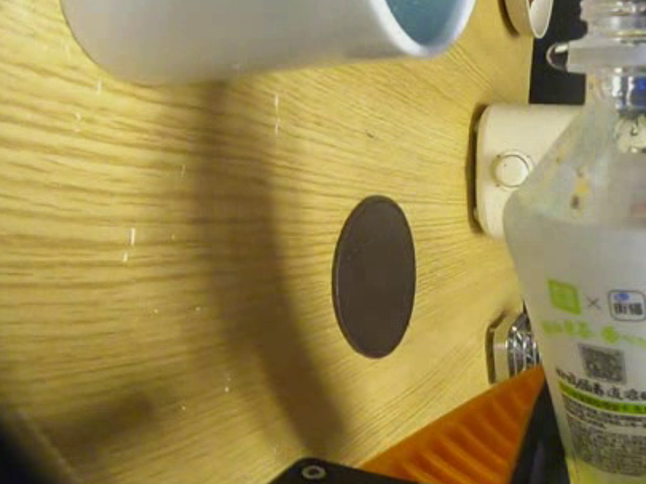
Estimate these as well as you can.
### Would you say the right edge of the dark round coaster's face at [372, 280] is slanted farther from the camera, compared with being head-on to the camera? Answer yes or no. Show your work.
Normal (right, down, forward): (0.84, 0.09, -0.54)
Result: yes

